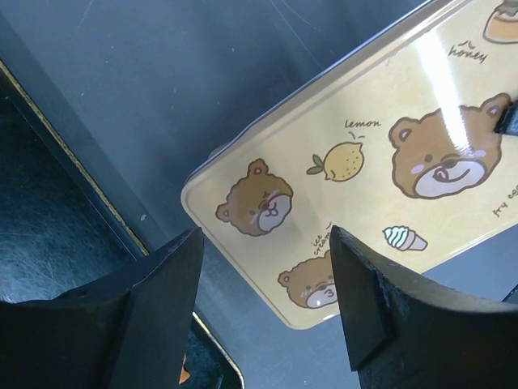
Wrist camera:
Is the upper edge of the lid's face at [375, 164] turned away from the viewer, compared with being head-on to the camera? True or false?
false
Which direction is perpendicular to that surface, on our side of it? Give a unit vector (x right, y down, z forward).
x=-0.01, y=0.43, z=-0.90
